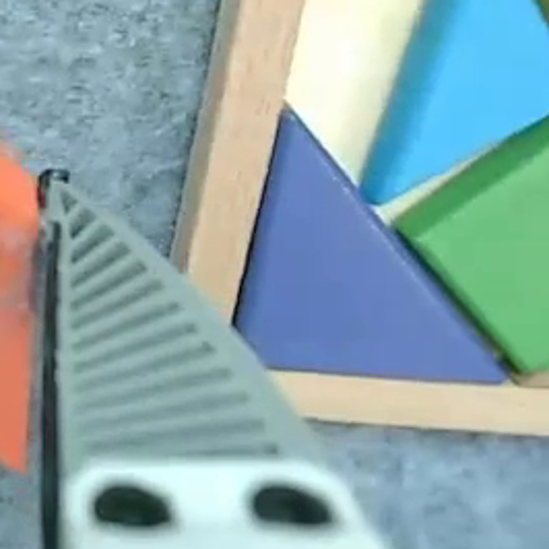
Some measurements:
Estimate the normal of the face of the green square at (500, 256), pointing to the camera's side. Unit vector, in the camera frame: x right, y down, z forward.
(0.29, 0.50, -0.82)

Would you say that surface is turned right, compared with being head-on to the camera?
yes

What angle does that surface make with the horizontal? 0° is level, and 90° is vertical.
2°

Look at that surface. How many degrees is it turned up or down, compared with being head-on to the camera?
32° down

